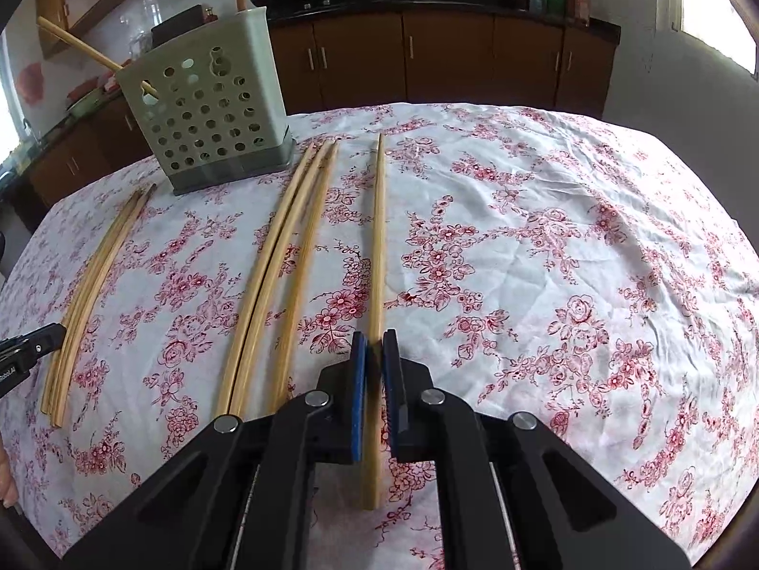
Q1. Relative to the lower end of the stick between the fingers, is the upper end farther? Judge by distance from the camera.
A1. Yes.

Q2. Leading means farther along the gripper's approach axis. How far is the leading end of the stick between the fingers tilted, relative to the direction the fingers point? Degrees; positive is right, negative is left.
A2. 2

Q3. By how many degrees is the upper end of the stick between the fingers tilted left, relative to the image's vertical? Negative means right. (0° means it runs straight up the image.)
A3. -2

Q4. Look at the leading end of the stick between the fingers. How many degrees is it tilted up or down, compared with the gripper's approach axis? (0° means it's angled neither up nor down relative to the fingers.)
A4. 36 degrees up.

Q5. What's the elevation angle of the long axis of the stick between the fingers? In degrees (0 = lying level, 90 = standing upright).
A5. 0 degrees.

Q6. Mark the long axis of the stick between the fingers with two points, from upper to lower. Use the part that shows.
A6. [381, 134] and [369, 509]

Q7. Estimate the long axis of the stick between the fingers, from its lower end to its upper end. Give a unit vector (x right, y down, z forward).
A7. [0.02, -0.81, 0.59]

